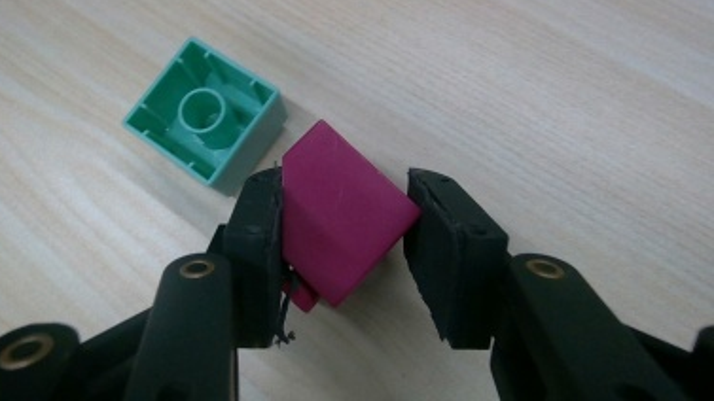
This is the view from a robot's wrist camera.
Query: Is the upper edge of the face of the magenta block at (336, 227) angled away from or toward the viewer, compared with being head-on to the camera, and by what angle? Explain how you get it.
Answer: Normal (right, down, forward): [-0.01, -0.19, -0.98]
Result: 7° away from the viewer.
